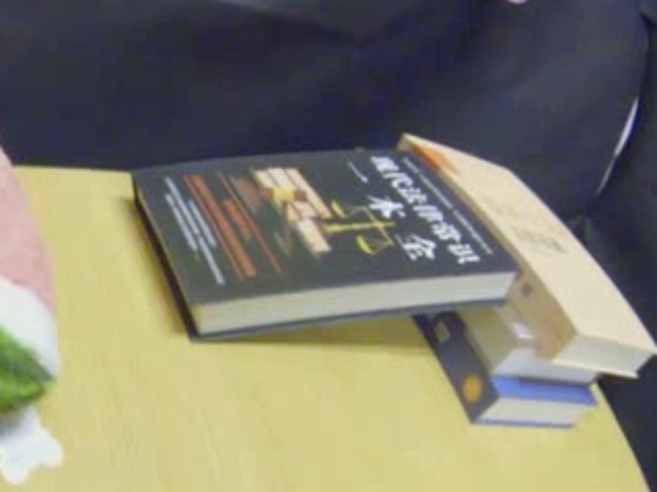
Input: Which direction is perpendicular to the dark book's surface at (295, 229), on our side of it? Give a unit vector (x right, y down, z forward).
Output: (0.14, -0.74, -0.65)
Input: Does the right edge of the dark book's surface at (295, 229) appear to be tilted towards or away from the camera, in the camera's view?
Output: Away
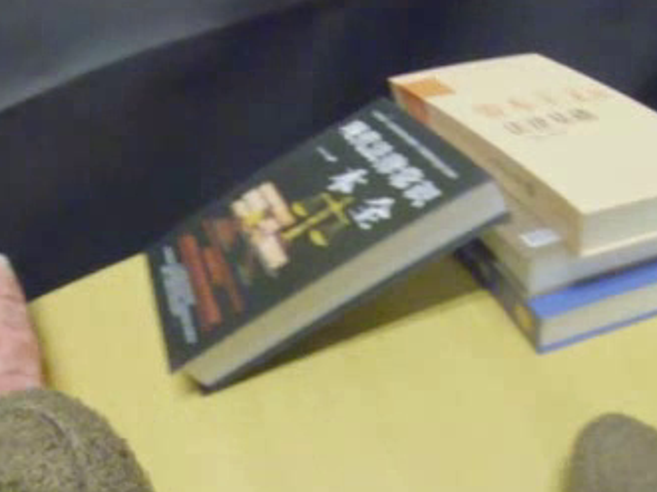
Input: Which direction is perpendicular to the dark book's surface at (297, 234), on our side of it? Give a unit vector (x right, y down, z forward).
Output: (-0.50, -0.59, -0.64)
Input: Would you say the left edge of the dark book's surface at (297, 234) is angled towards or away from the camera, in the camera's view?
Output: Away
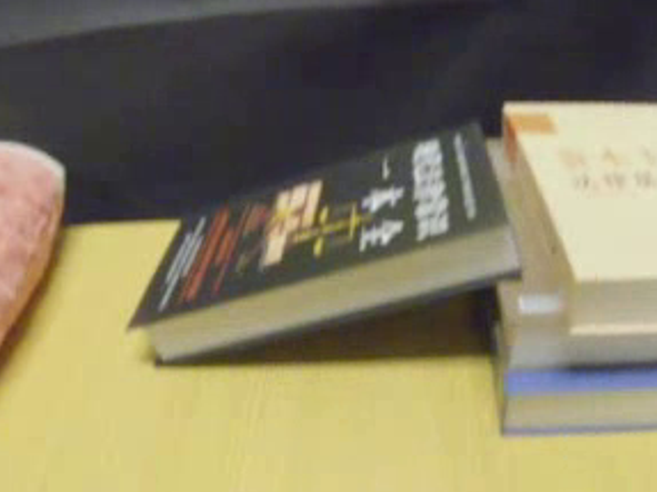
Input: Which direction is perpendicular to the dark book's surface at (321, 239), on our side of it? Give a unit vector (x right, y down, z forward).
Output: (-0.41, -0.78, -0.47)
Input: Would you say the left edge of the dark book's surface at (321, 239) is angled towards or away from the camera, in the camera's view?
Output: Away
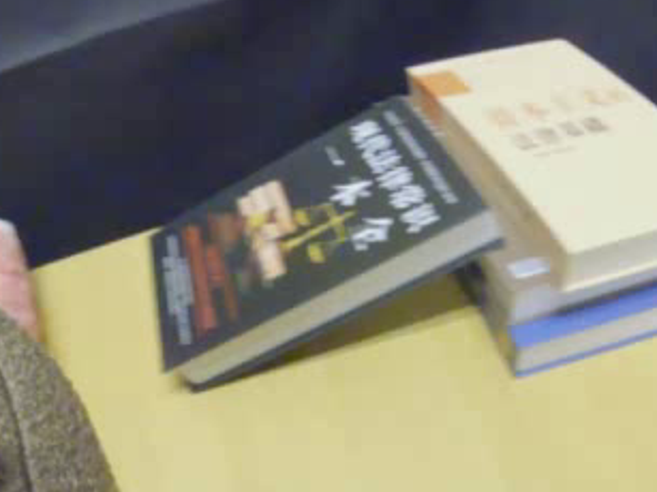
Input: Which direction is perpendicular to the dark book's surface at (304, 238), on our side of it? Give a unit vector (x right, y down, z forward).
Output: (-0.46, -0.56, -0.69)
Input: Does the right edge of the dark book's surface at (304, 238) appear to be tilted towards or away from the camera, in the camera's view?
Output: Towards
